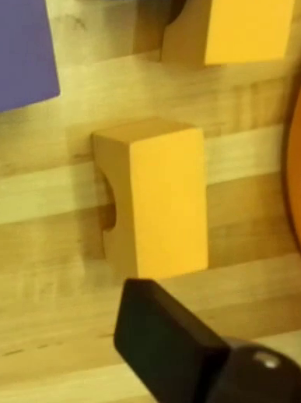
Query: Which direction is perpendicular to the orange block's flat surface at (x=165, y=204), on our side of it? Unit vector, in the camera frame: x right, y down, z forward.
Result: [0.49, 0.26, -0.83]
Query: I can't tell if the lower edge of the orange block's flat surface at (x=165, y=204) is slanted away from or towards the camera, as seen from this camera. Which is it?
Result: Away
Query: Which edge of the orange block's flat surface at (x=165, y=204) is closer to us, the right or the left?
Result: Left
